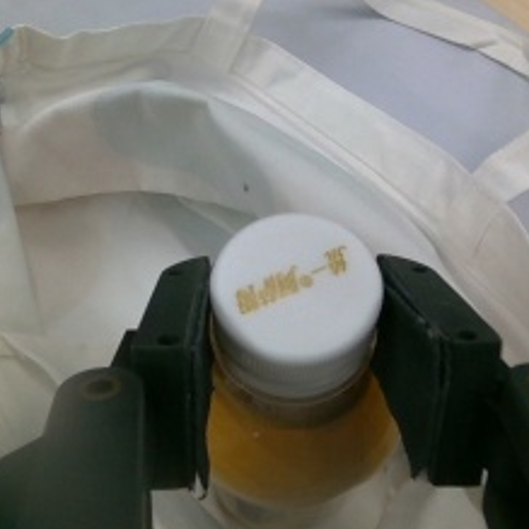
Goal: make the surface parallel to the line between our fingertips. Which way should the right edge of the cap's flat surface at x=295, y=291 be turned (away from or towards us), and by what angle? turn it away from us by 2 degrees
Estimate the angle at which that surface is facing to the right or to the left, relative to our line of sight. right by 4 degrees
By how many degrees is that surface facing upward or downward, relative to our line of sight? up by 35 degrees
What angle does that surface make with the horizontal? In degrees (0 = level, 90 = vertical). 8 degrees
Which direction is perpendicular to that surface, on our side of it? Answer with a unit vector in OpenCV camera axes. (0.00, -0.61, -0.79)
